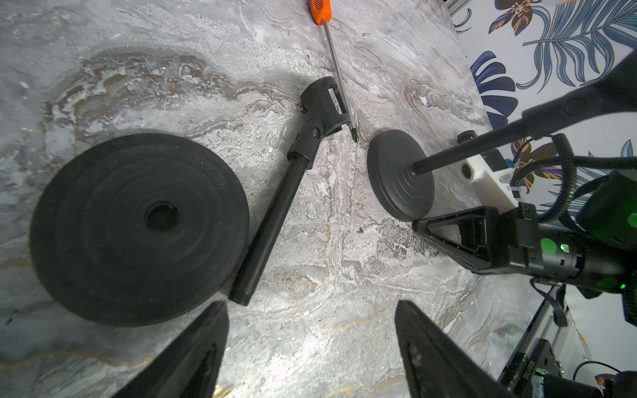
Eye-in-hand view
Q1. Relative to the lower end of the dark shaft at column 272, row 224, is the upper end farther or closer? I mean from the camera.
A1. farther

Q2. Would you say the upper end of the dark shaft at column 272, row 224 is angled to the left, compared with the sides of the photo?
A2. no

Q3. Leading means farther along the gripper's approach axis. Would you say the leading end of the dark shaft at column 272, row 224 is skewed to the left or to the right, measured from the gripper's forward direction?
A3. to the right

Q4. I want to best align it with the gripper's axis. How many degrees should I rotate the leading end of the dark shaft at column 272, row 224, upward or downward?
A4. turn it 36 degrees downward

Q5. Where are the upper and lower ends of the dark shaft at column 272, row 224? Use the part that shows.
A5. column 302, row 156 and column 237, row 303

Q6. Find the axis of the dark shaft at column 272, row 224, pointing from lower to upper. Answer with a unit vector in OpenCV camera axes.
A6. [0.34, -0.85, 0.40]

